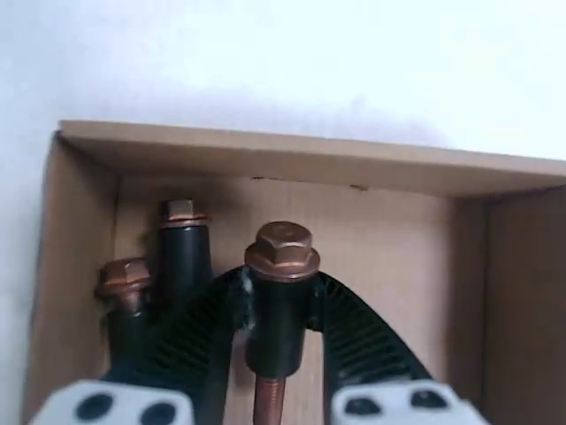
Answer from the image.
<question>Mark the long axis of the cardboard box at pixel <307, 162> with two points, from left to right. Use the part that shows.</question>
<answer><58, 141> and <565, 183></answer>
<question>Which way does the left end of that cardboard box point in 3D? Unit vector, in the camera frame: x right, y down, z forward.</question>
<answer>(-0.99, -0.07, -0.09)</answer>
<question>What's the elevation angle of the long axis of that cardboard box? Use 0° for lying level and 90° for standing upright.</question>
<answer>1 deg.</answer>
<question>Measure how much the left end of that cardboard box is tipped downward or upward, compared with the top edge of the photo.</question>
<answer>Up by 5 deg.</answer>
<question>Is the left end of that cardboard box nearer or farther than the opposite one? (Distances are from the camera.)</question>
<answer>Nearer.</answer>
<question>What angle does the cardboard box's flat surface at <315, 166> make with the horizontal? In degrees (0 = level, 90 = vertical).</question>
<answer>88 deg.</answer>
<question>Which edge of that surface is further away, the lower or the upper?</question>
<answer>Lower.</answer>
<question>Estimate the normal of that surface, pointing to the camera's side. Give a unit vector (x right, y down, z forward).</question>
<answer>(-0.06, 0.99, -0.09)</answer>
